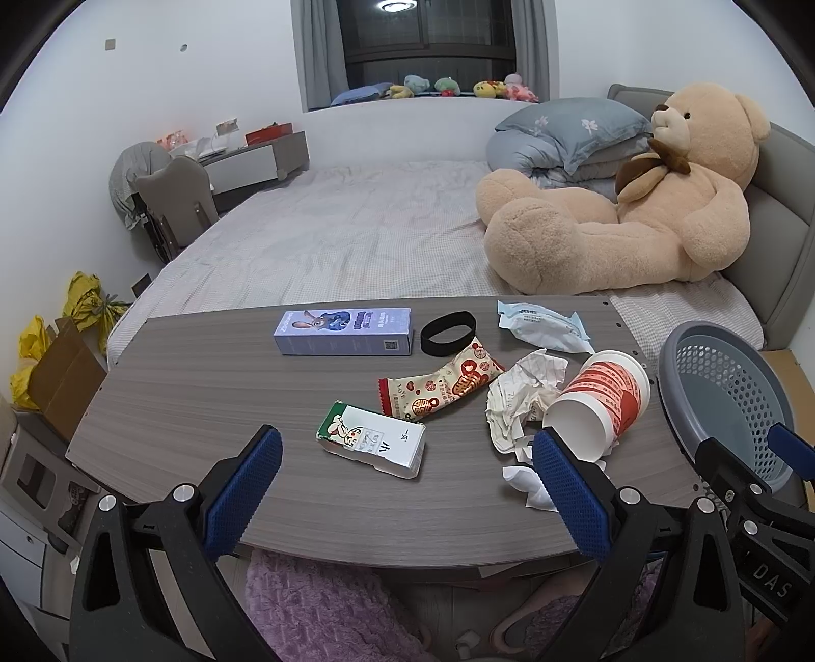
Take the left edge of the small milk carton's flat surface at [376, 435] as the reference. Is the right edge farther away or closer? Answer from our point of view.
closer
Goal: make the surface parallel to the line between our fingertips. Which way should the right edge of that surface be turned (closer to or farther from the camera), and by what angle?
turn it 7 deg farther from the camera
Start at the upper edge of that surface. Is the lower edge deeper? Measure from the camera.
no
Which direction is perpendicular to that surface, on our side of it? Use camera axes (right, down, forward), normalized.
x=-0.10, y=-0.70, z=-0.71
